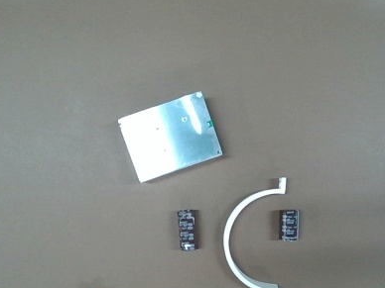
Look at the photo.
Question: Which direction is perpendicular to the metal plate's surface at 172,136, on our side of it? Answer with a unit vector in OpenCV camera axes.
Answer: (-0.03, -0.05, -1.00)

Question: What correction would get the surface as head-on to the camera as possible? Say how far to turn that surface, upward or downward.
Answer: Turn it 4 deg down.

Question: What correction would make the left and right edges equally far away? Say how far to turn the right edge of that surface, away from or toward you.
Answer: Turn it 5 deg away from me.

